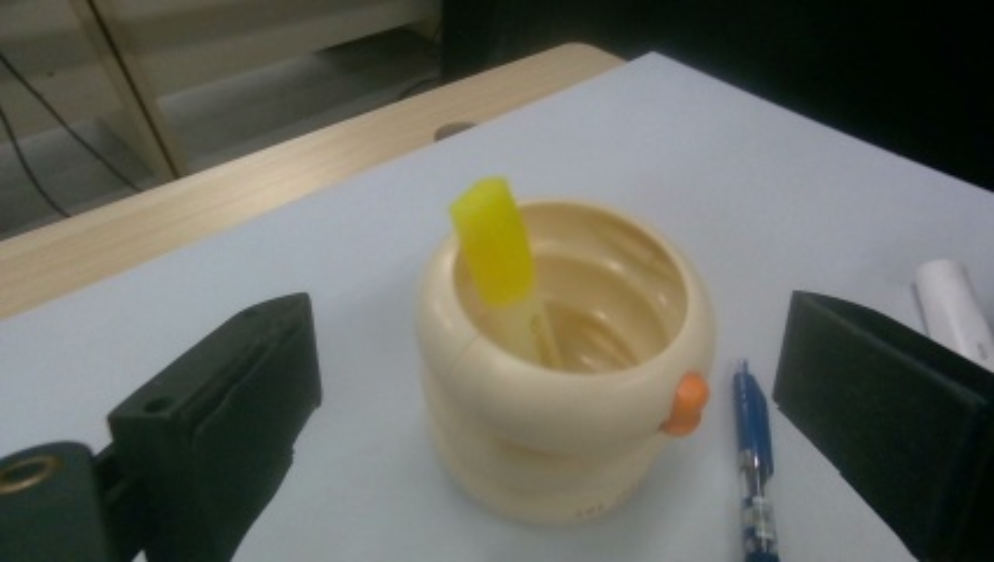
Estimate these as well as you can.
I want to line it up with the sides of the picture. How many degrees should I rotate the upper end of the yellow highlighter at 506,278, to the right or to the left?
turn it 19 deg to the right
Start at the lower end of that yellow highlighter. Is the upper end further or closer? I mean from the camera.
closer
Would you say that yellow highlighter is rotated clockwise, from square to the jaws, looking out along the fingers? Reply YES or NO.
NO
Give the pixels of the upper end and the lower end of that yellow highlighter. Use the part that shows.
474,182 and 539,374
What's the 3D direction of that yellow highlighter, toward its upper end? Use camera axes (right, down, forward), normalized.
x=-0.29, y=-0.82, z=-0.50
